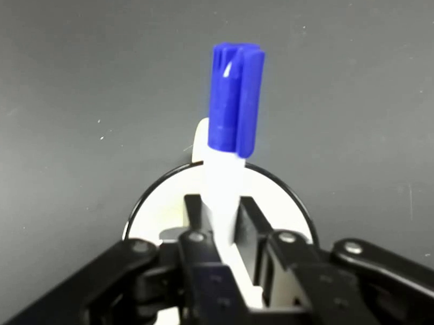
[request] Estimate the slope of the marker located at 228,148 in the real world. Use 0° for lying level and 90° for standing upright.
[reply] 34°
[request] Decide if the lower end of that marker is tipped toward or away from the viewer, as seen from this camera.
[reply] away
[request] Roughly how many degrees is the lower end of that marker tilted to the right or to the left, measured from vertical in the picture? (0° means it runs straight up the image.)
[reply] 7° left
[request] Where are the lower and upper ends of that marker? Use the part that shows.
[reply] 216,248 and 242,43
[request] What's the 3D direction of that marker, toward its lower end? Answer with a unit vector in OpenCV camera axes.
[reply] (-0.10, 0.92, 0.38)
